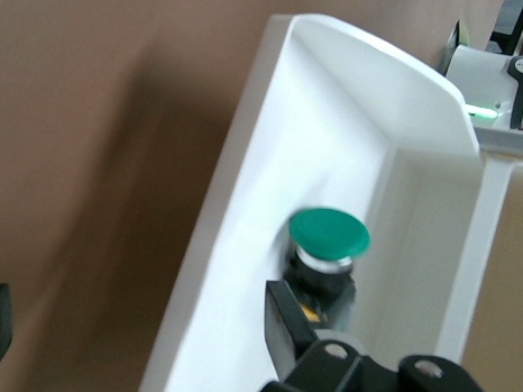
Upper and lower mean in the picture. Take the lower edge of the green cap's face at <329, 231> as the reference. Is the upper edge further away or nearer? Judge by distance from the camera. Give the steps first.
Normal (right, down, forward): (0.11, -0.64, -0.76)
Result: further away
